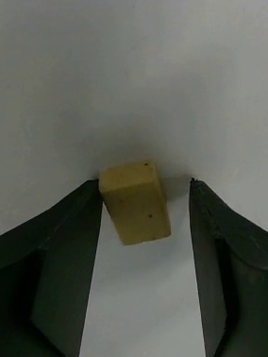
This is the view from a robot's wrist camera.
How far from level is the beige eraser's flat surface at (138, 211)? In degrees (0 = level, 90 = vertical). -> 1 degree
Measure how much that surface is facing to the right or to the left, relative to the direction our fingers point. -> 4 degrees right
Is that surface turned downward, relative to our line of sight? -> Yes
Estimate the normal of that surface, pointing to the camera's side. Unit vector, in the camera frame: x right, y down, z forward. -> (0.02, 0.63, -0.78)
